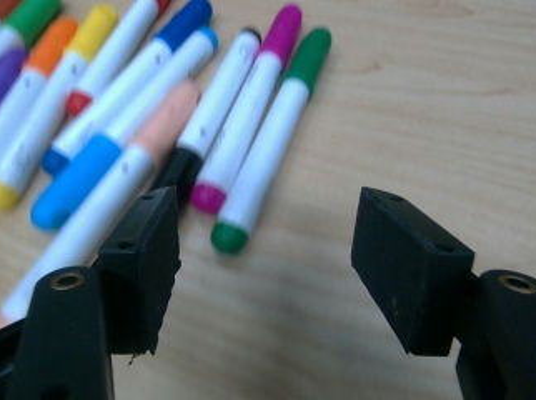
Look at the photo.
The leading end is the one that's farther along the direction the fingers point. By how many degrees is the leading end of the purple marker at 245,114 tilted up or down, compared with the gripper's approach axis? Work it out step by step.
Ends: upper 296,4; lower 201,211
Axis, lower to upper (right, down, forward): (0.31, -0.83, 0.47)
Fingers: (-0.10, -0.31, 0.95)
Result: up by 45 deg
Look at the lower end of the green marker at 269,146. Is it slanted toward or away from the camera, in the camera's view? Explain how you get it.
Ends: lower 222,252; upper 322,27
Axis, upper to lower (right, down, forward): (-0.34, 0.82, -0.46)
Result: toward the camera
